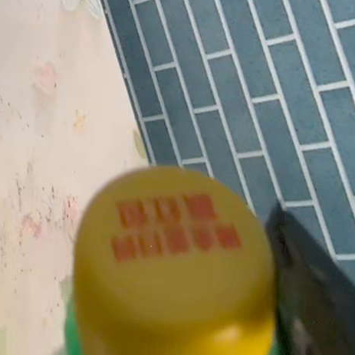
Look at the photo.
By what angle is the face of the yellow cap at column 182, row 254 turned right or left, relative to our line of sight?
right by 7 degrees
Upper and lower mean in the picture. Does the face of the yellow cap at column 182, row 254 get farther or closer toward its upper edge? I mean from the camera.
farther
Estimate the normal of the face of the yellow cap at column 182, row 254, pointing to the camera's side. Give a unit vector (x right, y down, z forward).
[0.10, -0.56, -0.82]
